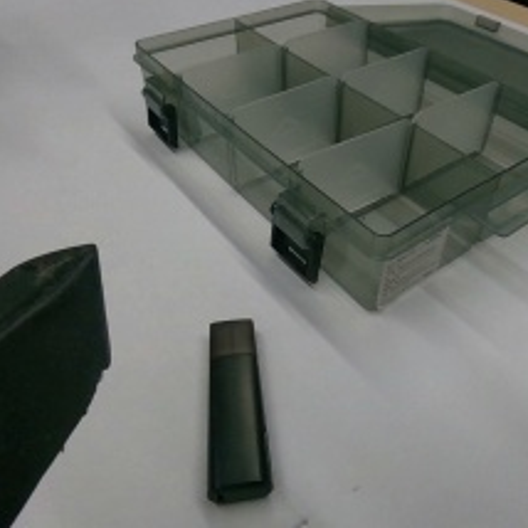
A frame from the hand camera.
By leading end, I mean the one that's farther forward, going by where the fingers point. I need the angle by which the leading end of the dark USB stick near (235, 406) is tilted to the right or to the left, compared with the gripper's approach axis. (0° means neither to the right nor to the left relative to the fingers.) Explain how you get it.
Ends: upper (227, 321); lower (242, 500)
Axis, lower to upper (right, down, forward): (-0.11, -0.69, 0.72)
Fingers: (0.09, -0.36, 0.93)
Result: 12 degrees to the left
